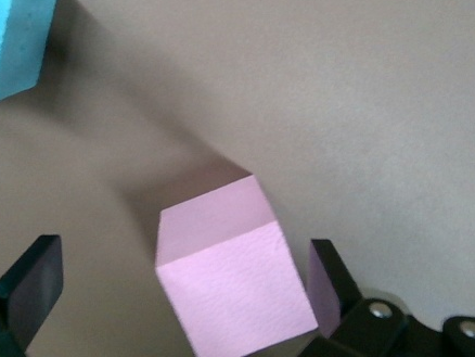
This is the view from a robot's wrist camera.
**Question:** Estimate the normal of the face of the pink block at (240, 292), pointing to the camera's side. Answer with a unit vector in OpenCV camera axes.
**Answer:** (0.11, 0.35, -0.93)

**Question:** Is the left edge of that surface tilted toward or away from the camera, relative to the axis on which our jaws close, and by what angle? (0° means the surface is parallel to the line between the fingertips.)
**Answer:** 3° toward

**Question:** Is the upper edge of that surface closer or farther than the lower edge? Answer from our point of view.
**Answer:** closer

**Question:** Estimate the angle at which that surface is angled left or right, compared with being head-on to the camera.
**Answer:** 8° right

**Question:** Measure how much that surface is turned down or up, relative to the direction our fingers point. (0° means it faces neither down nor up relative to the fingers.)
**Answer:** 5° down

